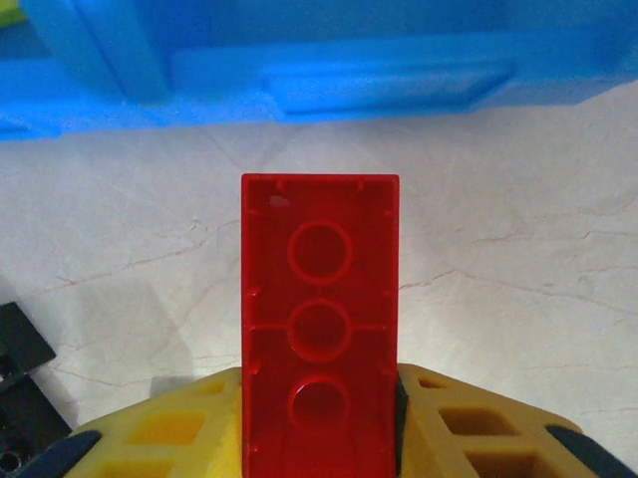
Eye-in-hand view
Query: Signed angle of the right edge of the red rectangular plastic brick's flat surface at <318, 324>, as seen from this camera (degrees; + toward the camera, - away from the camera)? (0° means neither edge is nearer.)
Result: 2
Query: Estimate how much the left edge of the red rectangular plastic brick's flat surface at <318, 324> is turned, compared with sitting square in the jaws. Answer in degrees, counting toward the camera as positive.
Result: -2
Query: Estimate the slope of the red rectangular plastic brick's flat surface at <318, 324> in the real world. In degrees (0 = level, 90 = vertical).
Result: 5°.
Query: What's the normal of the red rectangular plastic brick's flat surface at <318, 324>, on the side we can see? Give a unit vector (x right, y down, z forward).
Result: (-0.03, -0.02, -1.00)
